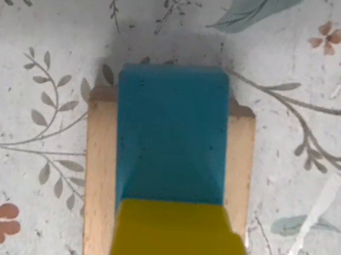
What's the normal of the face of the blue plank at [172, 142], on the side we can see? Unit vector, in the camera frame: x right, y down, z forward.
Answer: [0.00, 0.24, -0.97]
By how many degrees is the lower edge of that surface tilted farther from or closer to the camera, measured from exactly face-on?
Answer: 15 degrees farther
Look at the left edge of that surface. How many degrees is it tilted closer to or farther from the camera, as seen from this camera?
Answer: 0 degrees
